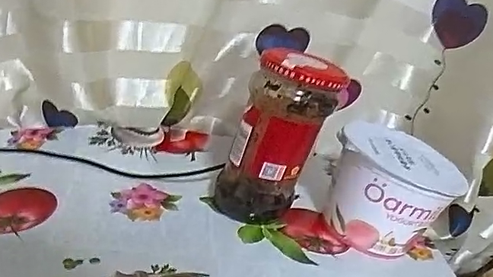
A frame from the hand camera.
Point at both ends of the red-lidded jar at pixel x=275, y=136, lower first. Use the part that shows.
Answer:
x=245, y=222 and x=310, y=53
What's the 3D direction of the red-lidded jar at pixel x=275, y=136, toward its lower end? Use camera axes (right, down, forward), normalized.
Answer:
x=-0.25, y=0.89, z=0.39
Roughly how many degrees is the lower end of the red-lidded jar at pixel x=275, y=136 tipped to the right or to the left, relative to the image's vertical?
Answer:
To the left by 21°.
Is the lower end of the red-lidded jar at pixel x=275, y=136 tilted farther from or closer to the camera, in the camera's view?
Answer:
Farther from the camera.
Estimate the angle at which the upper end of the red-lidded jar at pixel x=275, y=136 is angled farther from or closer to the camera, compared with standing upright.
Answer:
Closer to the camera by 1°.
